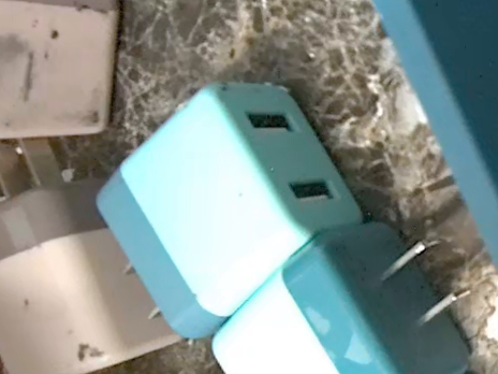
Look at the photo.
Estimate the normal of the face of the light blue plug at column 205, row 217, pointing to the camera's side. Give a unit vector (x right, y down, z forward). (-0.68, 0.07, -0.73)
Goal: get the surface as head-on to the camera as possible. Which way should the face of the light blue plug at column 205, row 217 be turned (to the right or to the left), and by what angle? Turn it 46° right.
